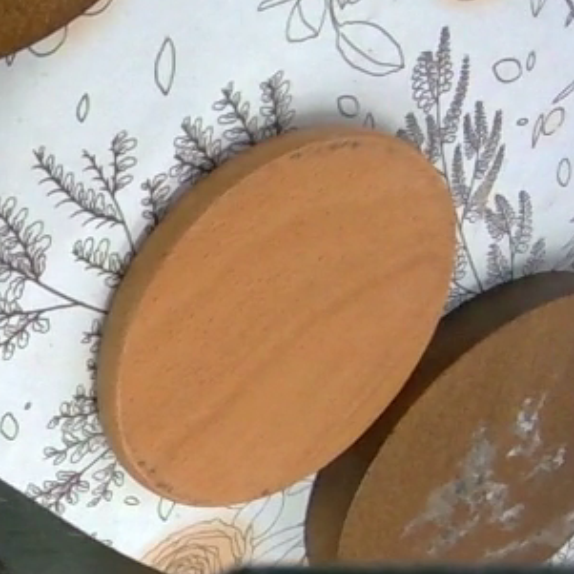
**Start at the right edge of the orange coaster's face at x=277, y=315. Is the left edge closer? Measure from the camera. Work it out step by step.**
Normal (right, down, forward): [0.68, 0.38, -0.63]
Result: Yes.

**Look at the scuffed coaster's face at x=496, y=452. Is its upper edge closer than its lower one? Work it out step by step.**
Normal (right, down, forward): [0.68, 0.38, -0.62]
Result: Yes.

